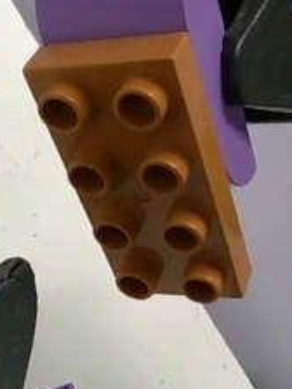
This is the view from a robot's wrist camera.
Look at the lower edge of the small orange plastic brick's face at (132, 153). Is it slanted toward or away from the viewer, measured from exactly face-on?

Away

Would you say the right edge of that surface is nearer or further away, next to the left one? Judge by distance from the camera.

Nearer

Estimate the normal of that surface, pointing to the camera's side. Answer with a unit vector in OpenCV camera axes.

(-0.25, 0.63, -0.73)

